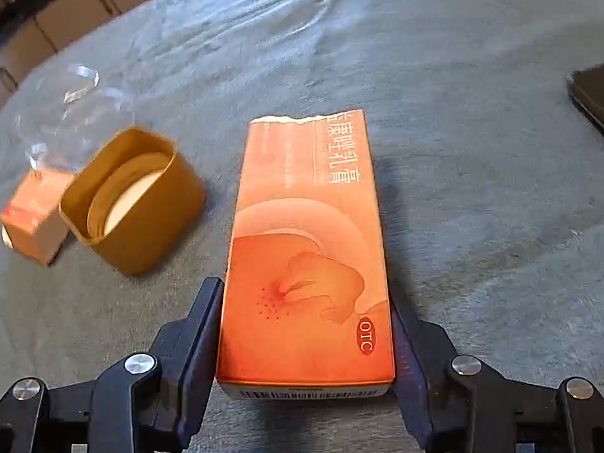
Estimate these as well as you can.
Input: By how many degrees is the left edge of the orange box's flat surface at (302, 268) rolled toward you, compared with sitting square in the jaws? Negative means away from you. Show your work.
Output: Normal (right, down, forward): (-0.11, -0.53, -0.84)
Line between the fingertips: (1.00, 0.00, 0.01)
Result: -7
